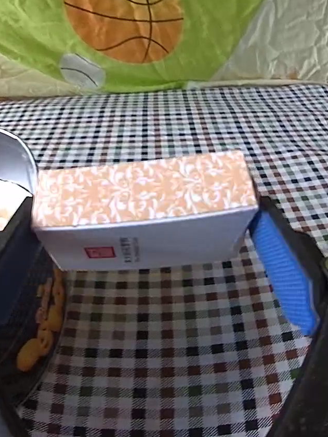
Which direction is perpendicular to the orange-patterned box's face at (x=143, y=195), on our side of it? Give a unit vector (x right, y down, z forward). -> (-0.01, -0.40, -0.92)
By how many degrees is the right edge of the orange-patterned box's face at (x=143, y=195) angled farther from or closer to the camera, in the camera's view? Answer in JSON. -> {"direction": "closer", "degrees": 4}
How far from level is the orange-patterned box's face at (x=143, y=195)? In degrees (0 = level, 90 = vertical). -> 22°.
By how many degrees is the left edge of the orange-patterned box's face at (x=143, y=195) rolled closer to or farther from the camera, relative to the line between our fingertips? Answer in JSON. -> {"direction": "farther", "degrees": 4}
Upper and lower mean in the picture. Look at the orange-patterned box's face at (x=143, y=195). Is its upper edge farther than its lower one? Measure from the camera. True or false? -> True.
